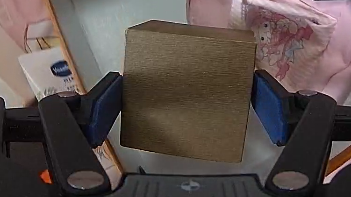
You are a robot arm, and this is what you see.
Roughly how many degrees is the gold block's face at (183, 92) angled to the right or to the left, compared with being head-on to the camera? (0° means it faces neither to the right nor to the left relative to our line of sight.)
left by 12 degrees
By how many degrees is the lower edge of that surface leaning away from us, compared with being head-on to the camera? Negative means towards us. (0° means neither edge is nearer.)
14
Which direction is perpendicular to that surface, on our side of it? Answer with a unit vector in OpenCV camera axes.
x=-0.22, y=0.25, z=-0.94
